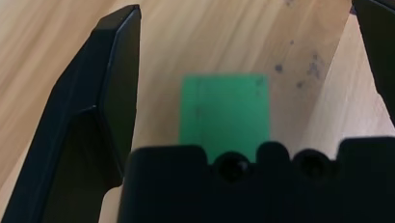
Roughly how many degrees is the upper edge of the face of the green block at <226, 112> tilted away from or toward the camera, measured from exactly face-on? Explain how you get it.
Normal (right, down, forward): (-0.19, -0.17, -0.97)
Result: 10 deg away from the camera.

